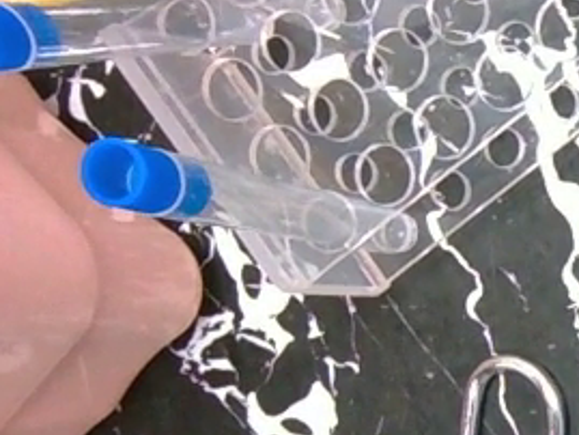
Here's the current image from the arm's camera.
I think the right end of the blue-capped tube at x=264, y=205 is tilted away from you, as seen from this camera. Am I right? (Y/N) Y
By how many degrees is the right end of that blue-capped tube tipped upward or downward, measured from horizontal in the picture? Downward by 12°.
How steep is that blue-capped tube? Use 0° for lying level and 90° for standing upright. 87°.
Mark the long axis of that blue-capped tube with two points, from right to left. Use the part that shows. x=416, y=238 and x=80, y=166
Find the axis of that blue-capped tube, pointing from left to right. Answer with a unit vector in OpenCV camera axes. x=0.59, y=0.10, z=0.80
